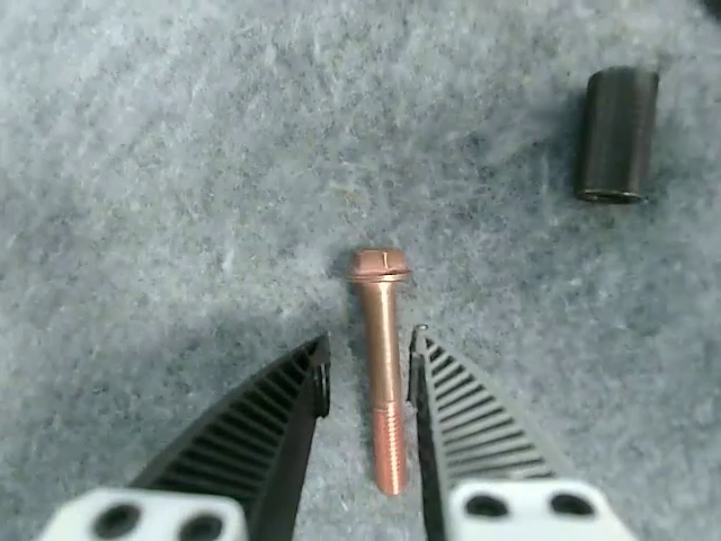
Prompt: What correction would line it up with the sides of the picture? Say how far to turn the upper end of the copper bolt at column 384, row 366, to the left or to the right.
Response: Turn it right by 3 degrees

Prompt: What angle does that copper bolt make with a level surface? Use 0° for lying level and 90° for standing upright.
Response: 4 degrees

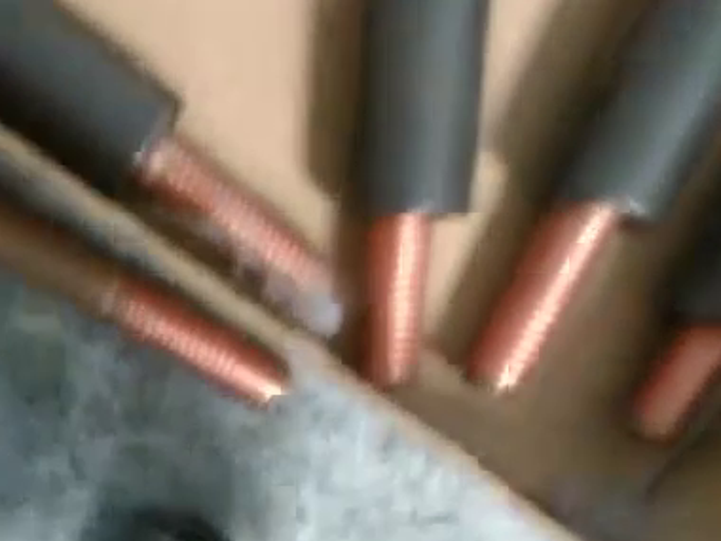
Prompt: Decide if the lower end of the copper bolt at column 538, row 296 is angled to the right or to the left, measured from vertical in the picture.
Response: Left

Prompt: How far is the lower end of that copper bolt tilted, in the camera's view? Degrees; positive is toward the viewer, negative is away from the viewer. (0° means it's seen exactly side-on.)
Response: 2

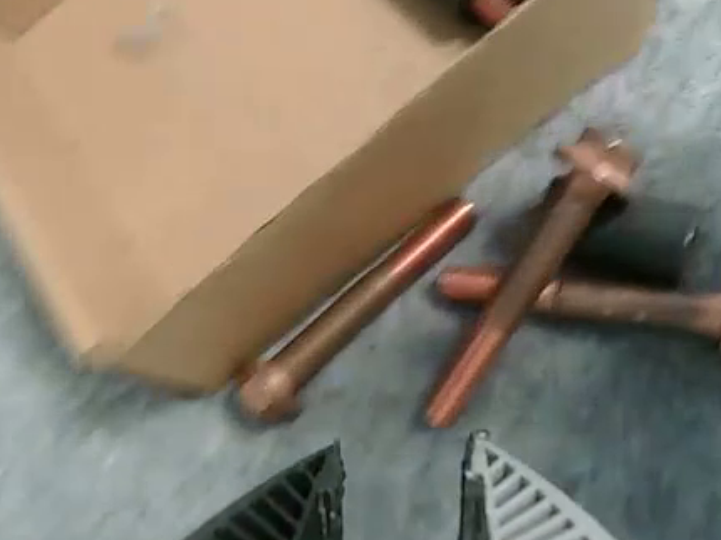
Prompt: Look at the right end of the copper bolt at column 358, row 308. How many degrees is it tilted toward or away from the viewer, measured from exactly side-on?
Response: Away by 2 degrees

